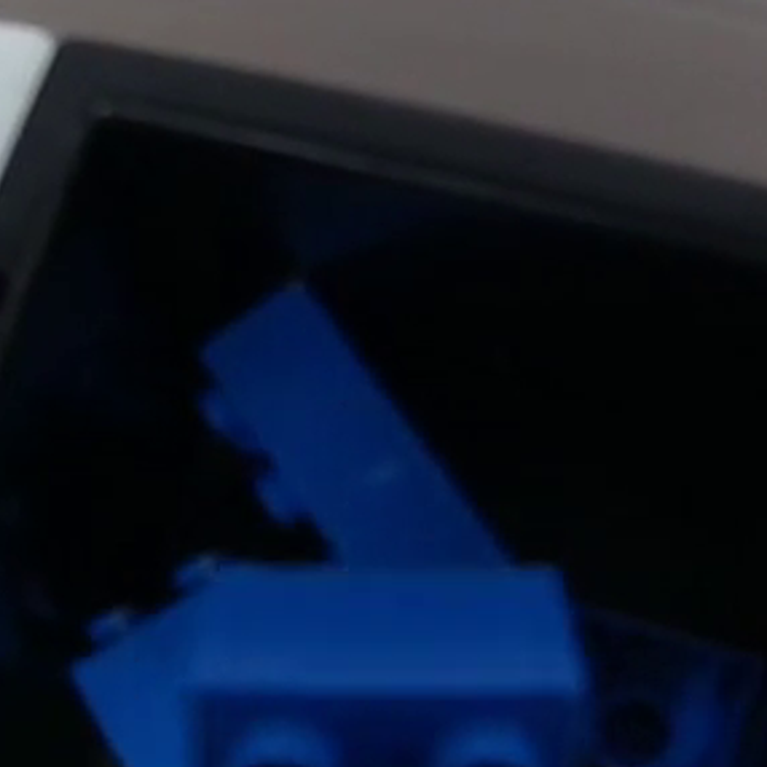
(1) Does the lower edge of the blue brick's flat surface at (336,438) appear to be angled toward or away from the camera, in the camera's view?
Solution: toward
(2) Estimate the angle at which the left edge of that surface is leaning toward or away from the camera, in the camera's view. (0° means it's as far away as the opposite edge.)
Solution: away by 8°
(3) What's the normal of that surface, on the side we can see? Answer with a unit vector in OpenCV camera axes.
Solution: x=-0.09, y=-0.19, z=-0.98
